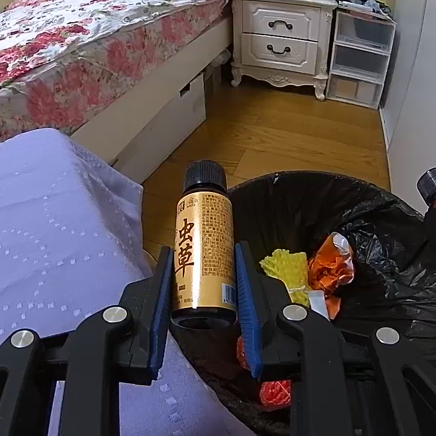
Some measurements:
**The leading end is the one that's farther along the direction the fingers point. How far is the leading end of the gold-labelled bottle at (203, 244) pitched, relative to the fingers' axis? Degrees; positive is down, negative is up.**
-33

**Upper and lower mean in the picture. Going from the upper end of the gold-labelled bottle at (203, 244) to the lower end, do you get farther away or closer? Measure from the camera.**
closer

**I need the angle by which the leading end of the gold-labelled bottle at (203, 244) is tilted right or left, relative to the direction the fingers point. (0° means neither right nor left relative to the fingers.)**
0 degrees

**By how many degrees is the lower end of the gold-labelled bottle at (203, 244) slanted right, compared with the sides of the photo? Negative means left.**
0

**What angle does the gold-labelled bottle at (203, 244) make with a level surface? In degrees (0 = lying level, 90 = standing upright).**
5 degrees

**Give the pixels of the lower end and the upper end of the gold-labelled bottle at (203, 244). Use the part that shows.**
(203, 328) and (202, 160)

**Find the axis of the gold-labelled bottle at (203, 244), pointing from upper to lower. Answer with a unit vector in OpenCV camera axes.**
x=0.03, y=0.82, z=-0.57

